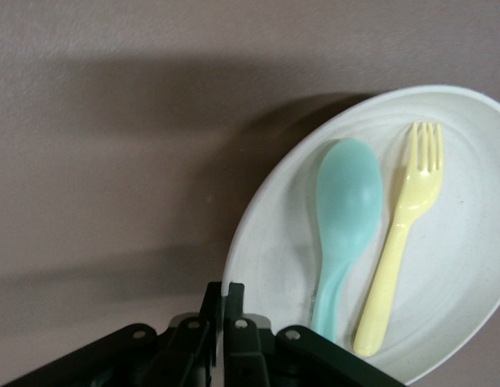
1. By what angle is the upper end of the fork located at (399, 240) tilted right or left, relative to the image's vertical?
Right by 19 degrees.
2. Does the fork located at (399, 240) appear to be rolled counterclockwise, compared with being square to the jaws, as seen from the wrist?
No.
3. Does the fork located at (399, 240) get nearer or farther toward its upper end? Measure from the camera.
Nearer.
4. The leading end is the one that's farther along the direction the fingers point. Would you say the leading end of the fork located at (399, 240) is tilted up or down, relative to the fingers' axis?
Down.
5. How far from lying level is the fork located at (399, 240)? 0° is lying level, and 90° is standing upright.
4 degrees.
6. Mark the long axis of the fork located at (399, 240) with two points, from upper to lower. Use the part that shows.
(439, 124) and (359, 354)
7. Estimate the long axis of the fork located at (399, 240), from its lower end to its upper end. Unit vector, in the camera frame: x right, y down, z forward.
x=0.13, y=-0.93, z=-0.34
